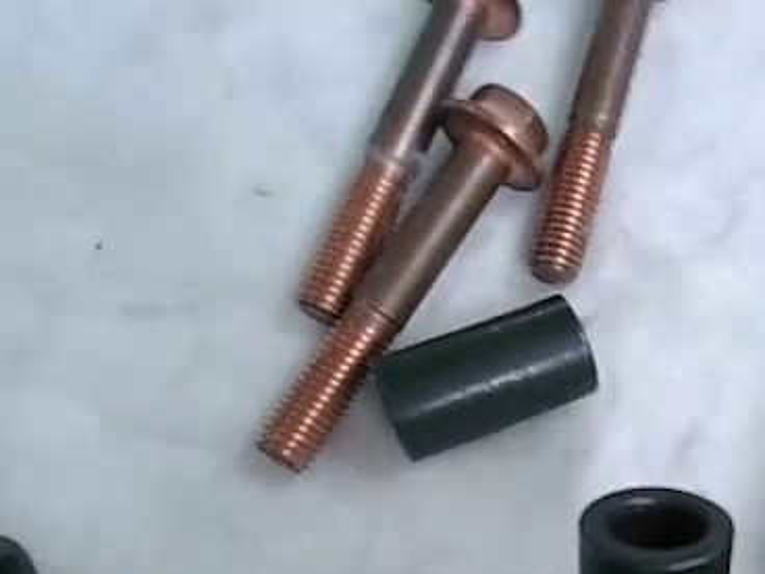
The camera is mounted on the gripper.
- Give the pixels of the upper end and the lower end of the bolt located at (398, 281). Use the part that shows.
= (520, 99) and (276, 461)
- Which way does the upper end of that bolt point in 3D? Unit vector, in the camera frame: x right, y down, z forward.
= (0.55, -0.80, 0.23)
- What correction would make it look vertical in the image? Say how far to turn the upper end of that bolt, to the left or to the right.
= turn it 34 deg left
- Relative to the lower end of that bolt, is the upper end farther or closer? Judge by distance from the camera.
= farther
